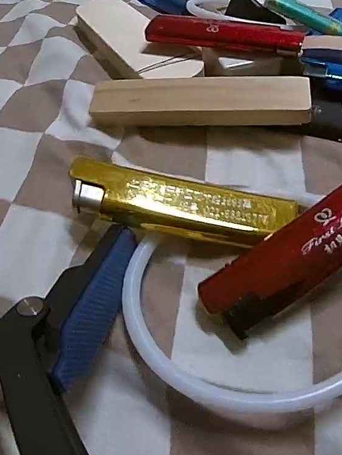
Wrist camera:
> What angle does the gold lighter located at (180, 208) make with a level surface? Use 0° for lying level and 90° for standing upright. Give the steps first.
Ends: right (295, 229); left (67, 180)
Axis, left to right (right, down, forward): [0.98, 0.20, -0.06]
Up: [-0.14, -0.53, -0.84]
Result: 12 deg
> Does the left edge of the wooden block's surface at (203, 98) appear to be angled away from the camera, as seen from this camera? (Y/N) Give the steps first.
Normal (right, down, forward): [-0.23, -0.30, -0.93]
Result: Y
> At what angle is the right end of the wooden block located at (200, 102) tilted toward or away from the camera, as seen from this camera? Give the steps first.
Ends: right (311, 102); left (89, 104)
Axis, left to right (right, down, forward): [0.97, 0.03, -0.24]
Result: toward by 11 deg
